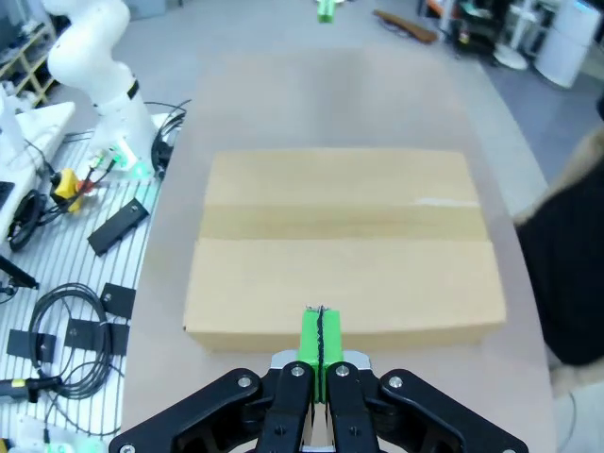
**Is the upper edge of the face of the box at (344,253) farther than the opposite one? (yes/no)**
yes

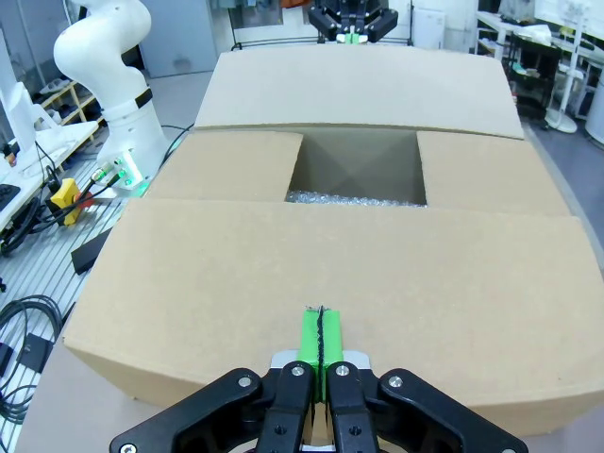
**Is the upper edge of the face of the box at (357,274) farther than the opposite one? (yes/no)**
yes

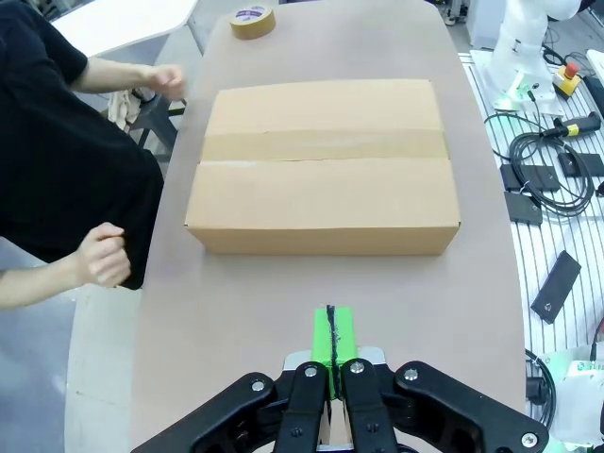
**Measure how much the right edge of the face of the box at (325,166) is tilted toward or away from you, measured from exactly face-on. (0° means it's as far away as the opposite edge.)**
toward by 5 degrees

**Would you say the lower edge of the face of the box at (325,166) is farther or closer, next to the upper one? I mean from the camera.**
closer

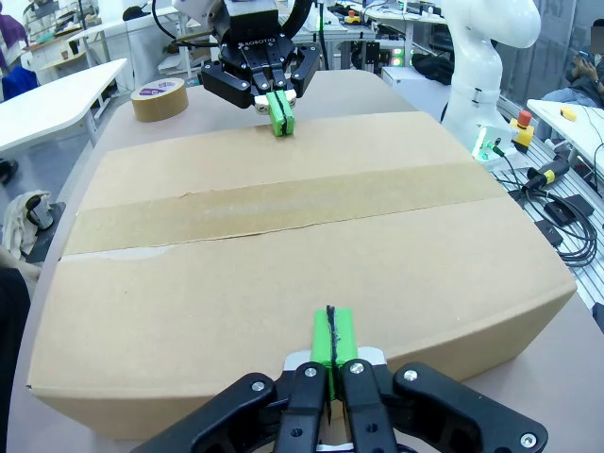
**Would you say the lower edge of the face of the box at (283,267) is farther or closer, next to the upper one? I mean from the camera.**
closer

